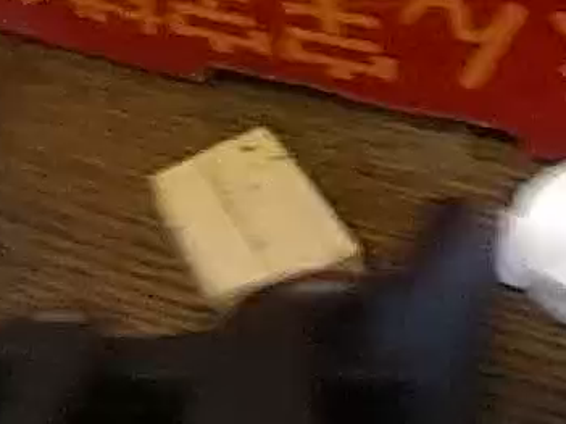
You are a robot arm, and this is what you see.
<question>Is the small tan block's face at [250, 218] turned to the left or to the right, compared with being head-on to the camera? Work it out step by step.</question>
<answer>Normal (right, down, forward): [-0.17, -0.64, -0.75]
Result: to the left</answer>
